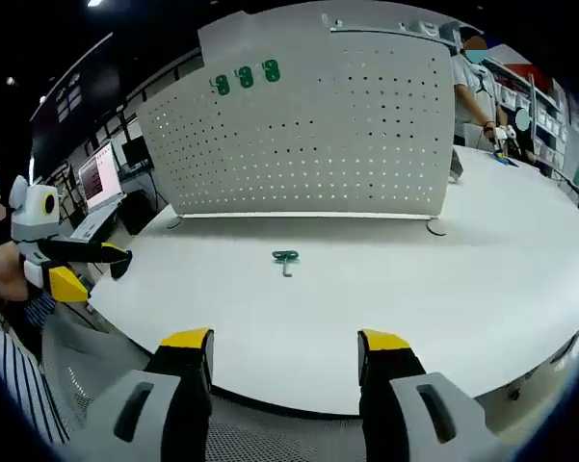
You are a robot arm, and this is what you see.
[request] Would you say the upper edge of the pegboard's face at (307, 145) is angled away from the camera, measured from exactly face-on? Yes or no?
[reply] No.
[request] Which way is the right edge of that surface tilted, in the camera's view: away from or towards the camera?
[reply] Towards.
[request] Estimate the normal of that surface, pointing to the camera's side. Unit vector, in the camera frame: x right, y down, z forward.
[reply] x=-0.25, y=0.62, z=-0.75
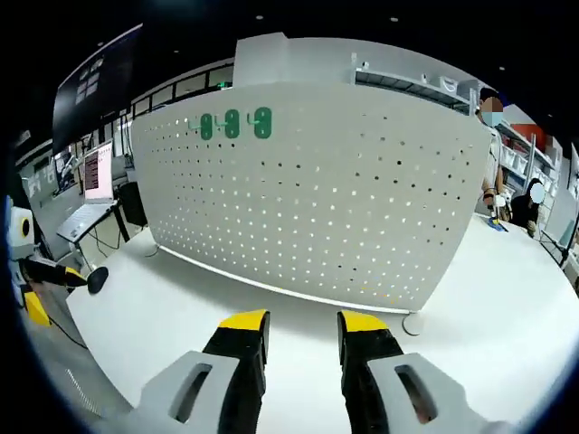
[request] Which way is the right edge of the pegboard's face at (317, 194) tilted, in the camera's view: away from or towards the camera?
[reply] Towards.
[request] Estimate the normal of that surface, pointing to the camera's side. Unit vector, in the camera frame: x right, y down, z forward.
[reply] x=-0.31, y=0.43, z=-0.85
